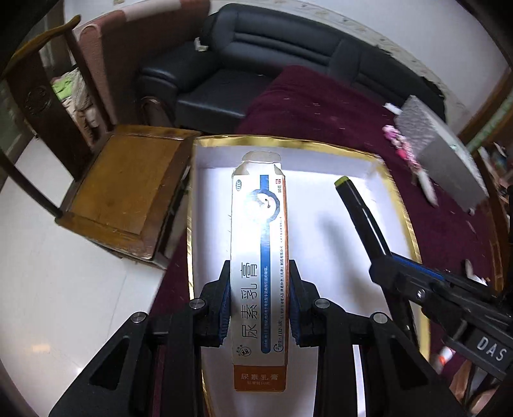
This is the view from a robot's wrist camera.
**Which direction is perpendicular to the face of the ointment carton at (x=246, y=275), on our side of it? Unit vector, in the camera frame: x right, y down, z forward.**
(-0.01, -0.28, -0.96)

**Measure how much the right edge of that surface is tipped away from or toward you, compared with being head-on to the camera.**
toward me by 3°

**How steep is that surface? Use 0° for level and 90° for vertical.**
17°

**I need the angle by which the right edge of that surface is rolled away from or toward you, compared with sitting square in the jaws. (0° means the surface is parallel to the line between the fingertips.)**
toward me by 1°

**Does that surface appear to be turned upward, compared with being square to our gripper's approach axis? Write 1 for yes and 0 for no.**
1

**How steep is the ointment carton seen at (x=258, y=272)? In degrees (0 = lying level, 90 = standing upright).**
11°

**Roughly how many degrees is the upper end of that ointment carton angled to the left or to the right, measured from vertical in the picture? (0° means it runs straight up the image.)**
to the left by 1°

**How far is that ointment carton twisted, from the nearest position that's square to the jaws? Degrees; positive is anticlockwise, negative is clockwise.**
1

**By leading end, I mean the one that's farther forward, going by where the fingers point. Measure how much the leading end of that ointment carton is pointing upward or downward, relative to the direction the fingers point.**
upward by 61°

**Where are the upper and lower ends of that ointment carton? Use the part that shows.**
(x=256, y=150) and (x=260, y=392)

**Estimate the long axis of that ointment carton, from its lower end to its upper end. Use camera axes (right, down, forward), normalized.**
(-0.01, -0.96, 0.28)

